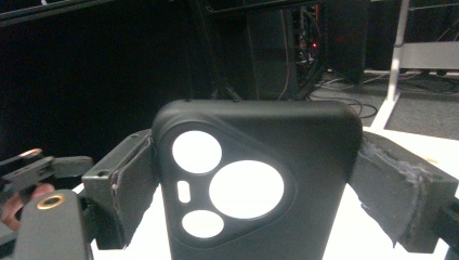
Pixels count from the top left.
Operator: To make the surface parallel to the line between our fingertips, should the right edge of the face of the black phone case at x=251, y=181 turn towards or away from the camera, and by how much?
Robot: Turn it towards the camera by 1 degree
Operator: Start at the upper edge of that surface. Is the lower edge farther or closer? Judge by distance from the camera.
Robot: Farther
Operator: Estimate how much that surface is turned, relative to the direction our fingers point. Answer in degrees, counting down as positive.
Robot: 0
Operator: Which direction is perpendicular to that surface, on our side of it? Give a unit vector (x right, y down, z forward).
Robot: [0.02, 0.32, -0.95]
